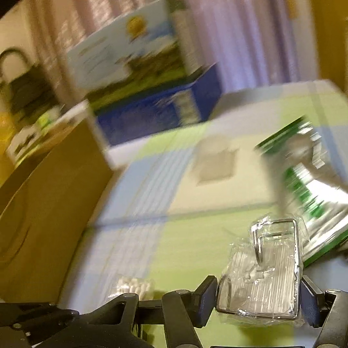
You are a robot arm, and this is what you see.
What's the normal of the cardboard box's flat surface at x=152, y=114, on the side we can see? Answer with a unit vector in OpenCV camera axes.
x=-0.30, y=0.59, z=-0.75
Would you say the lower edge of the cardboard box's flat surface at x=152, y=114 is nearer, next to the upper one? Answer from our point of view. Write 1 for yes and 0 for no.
0
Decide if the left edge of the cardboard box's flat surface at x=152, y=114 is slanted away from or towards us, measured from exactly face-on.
away
